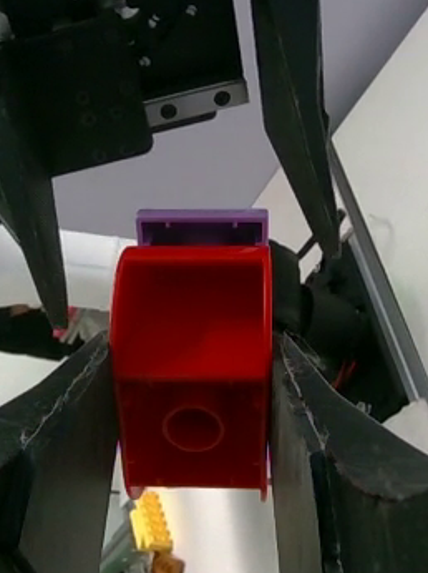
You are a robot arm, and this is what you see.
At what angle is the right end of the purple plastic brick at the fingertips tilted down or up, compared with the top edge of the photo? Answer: 2° up.
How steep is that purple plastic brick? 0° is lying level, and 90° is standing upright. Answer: 57°.
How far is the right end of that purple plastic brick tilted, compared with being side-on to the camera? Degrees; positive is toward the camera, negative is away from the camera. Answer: 5
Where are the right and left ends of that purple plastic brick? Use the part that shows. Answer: (267, 226) and (137, 230)
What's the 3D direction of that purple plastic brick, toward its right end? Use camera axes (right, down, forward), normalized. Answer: x=1.00, y=-0.03, z=-0.07
